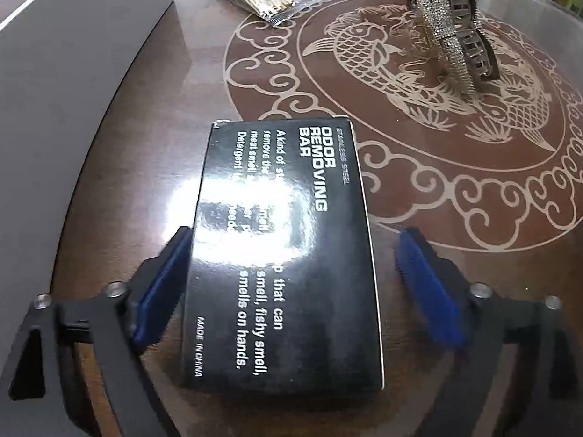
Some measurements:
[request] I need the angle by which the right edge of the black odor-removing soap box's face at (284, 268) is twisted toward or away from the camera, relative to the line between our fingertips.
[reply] toward by 1°
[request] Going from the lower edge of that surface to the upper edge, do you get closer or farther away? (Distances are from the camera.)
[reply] farther away
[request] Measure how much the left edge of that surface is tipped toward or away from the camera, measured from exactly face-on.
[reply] away by 2°
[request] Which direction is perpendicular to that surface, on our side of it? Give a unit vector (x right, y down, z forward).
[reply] [-0.02, -0.43, -0.90]
